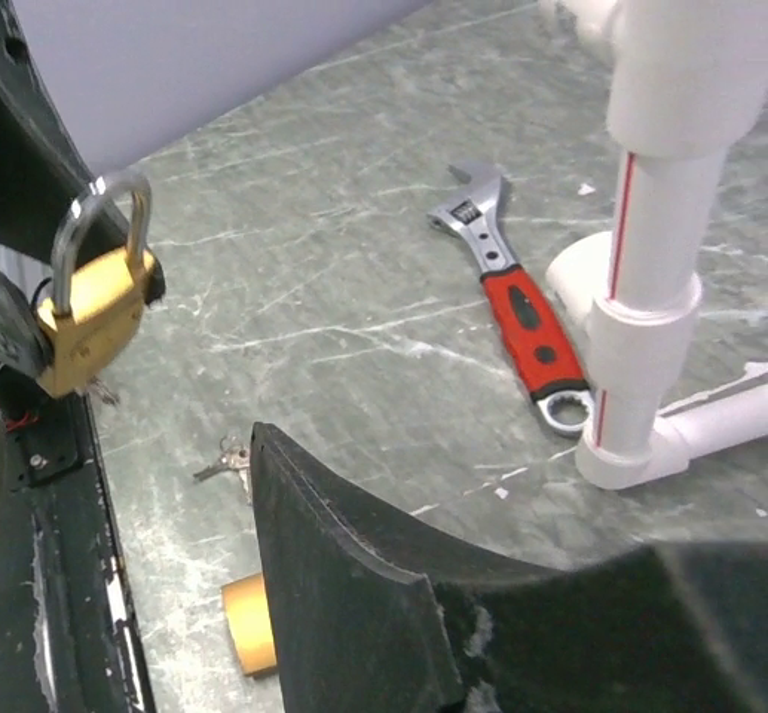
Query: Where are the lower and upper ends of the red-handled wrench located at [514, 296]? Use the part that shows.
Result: [584, 434] and [447, 167]
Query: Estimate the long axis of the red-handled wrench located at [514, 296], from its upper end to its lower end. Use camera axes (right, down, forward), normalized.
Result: [0.24, 0.79, -0.56]
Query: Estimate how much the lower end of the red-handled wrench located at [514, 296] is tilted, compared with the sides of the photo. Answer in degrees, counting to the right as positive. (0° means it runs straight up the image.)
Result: 27
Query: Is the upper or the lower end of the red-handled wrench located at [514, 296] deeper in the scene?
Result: Upper.
